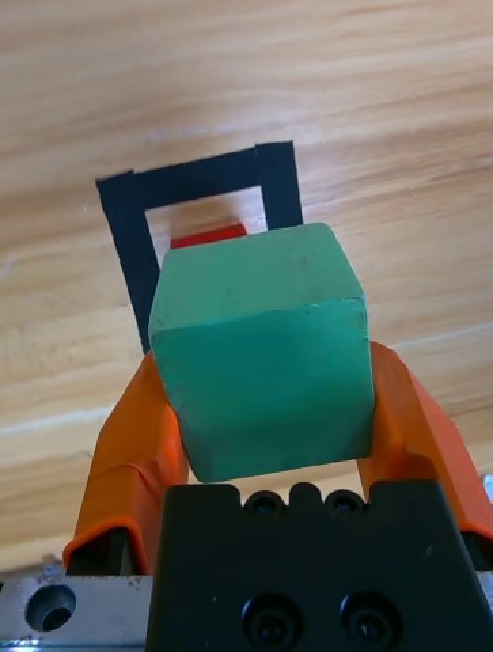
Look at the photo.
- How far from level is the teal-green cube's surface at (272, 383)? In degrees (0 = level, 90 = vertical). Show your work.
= Normal (right, down, forward): (0.05, 0.49, -0.87)
Up: (0.13, 0.39, -0.91)
Result: 7°.
